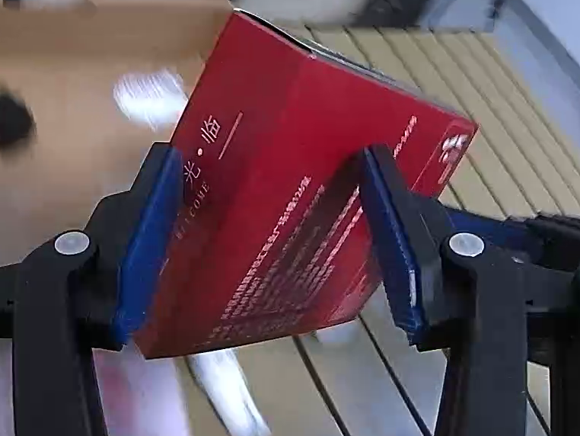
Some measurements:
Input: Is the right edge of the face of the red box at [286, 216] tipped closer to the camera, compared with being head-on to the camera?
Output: No
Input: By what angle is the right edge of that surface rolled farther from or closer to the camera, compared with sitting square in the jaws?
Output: Farther from the camera by 31 degrees
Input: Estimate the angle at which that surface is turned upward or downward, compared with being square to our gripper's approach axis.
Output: Downward by 5 degrees
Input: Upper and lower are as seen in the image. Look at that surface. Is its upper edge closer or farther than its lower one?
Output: Closer
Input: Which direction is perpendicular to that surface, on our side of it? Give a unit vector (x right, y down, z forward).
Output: (0.55, 0.58, -0.60)
